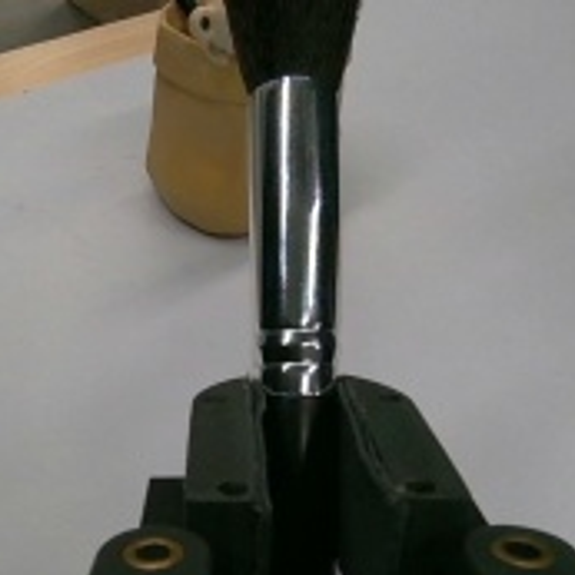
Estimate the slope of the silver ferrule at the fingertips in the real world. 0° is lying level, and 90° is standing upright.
40 degrees
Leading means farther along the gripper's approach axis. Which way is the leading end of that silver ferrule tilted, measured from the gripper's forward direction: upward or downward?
up
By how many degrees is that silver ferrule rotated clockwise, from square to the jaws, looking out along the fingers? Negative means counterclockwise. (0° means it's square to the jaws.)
0
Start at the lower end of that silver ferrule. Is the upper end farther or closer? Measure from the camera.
farther
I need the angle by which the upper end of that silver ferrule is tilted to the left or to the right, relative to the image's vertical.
0 degrees
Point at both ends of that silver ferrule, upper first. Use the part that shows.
(293, 77) and (296, 394)
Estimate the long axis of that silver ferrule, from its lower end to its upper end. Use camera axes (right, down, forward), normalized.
x=-0.01, y=-0.99, z=0.16
